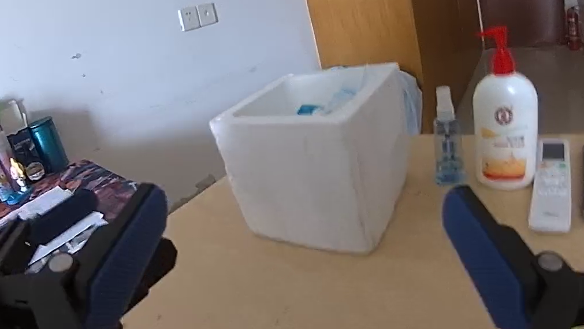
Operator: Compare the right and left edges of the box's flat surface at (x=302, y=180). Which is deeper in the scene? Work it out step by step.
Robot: Normal (right, down, forward): x=-0.51, y=0.50, z=-0.70
Result: Left.
